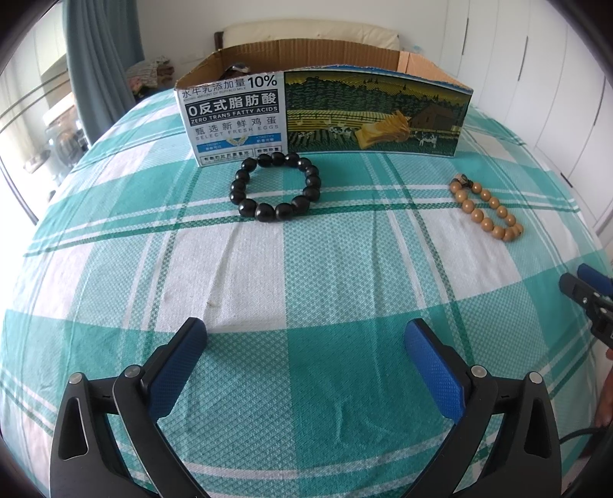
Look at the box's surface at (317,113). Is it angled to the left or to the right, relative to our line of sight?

right

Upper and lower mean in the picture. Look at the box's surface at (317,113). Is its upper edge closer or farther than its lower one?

closer

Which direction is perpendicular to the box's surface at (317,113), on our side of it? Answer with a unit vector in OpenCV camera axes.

[0.12, 0.81, -0.57]

